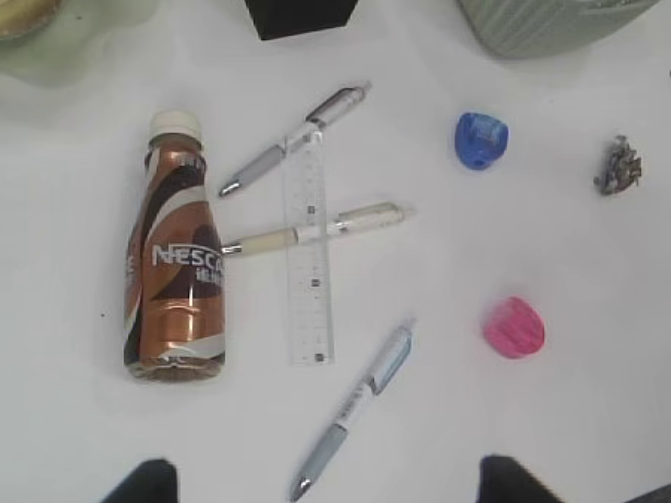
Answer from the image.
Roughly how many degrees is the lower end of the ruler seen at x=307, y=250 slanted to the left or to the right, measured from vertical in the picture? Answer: right by 3°
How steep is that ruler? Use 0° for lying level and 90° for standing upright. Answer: 1°
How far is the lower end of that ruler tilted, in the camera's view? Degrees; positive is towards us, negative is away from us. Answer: 19
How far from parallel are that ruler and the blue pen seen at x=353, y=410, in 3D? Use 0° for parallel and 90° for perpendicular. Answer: 41°
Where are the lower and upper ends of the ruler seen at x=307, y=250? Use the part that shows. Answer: x=314, y=365 and x=301, y=130
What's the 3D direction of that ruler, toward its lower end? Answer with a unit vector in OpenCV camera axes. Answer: [0.06, 0.95, -0.31]
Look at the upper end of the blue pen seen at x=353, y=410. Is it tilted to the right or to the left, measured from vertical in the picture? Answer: right
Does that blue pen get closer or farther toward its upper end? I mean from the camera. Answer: farther
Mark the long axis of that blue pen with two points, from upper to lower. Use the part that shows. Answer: x=417, y=323 and x=288, y=499
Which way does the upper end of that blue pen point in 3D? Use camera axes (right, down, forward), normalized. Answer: [0.57, -0.68, 0.47]
